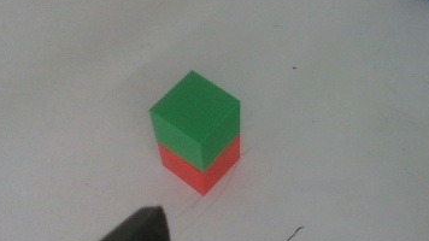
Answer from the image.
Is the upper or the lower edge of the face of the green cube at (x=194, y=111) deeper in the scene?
The upper edge
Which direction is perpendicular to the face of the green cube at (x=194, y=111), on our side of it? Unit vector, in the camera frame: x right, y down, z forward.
[-0.01, -0.42, -0.91]
